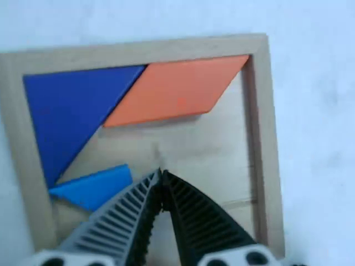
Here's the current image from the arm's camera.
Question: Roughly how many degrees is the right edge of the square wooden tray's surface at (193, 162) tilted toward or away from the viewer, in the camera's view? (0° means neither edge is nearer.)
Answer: Away by 16 degrees

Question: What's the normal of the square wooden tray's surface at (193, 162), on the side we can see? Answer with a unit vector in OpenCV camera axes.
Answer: x=0.21, y=0.05, z=-0.98

